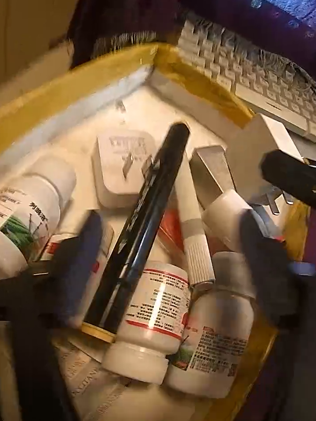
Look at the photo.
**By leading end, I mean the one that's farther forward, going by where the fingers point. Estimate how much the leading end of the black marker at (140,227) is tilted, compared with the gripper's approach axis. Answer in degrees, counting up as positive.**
28

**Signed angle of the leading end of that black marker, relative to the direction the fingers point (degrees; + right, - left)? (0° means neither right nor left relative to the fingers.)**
18

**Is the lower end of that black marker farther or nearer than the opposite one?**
Nearer

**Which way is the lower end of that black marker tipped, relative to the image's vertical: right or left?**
Left

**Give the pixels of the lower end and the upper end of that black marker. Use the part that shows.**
(99,331) and (181,122)

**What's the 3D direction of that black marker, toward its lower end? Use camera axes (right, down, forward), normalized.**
(-0.29, 0.80, -0.52)

